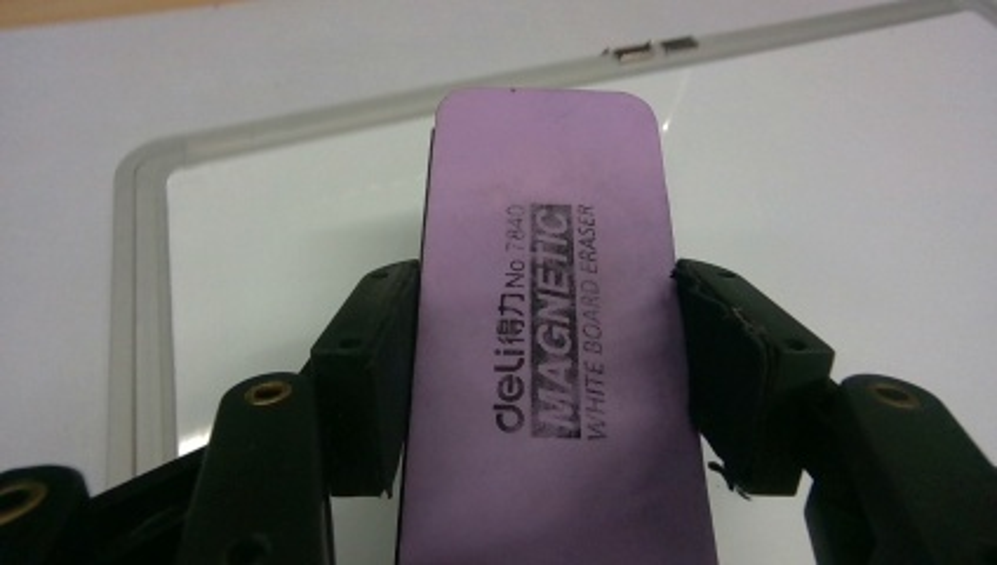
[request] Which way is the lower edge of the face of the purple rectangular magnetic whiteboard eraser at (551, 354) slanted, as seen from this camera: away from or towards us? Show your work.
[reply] Normal (right, down, forward): (0.03, -0.42, -0.91)
Result: Towards us.
